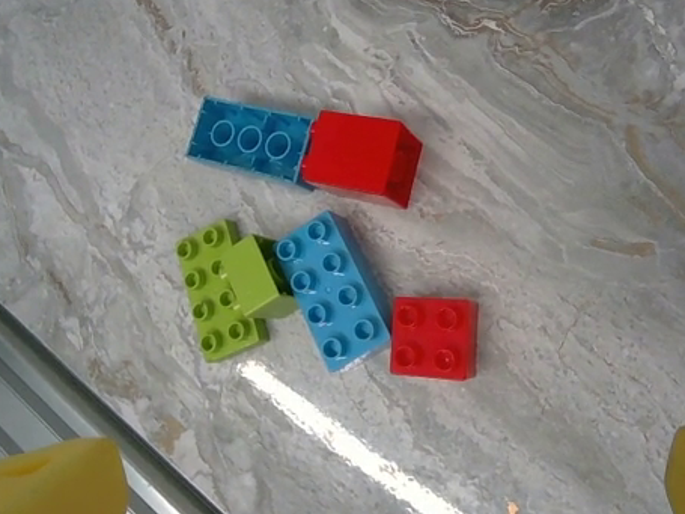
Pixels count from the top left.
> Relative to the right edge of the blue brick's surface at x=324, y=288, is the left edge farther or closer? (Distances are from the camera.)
Farther.
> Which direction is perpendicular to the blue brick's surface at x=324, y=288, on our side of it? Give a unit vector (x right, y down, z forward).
(-0.39, -0.13, -0.91)
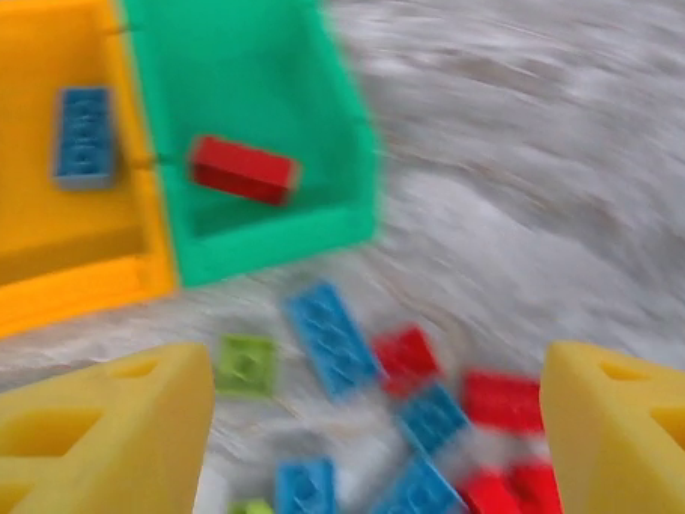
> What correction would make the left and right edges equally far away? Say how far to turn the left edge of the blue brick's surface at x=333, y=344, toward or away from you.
Turn it 6° away from me.
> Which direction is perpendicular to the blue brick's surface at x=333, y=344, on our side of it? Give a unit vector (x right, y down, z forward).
(0.12, -0.29, -0.95)
